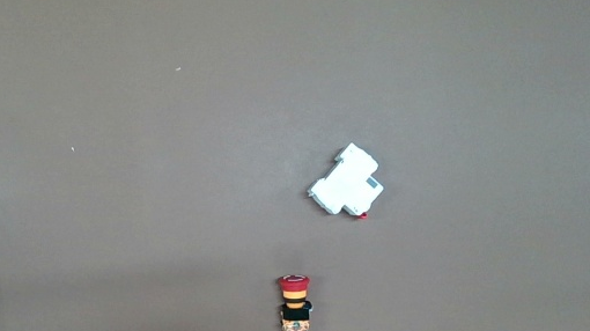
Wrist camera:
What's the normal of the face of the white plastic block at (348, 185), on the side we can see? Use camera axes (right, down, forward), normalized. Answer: (0.11, -0.10, -0.99)
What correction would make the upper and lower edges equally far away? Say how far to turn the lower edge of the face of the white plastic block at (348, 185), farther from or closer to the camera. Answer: turn it 3° farther from the camera
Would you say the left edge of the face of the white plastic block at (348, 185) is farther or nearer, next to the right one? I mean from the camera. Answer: nearer
